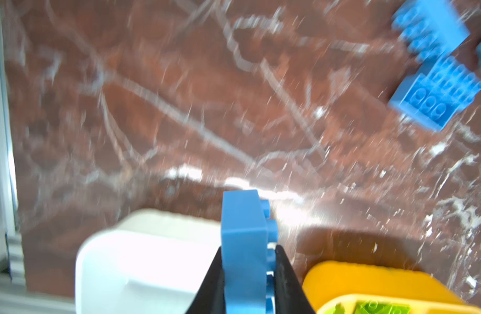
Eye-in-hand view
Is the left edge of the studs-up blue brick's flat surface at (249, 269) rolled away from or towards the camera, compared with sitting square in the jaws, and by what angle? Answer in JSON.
{"direction": "towards", "degrees": 3}
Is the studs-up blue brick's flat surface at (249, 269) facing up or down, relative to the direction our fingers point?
up
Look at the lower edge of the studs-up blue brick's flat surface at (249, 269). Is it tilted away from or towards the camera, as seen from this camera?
away
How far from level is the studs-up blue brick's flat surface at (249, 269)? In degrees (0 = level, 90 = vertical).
4°
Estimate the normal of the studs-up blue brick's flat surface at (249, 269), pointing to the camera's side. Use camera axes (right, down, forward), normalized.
x=0.02, y=0.30, z=-0.95
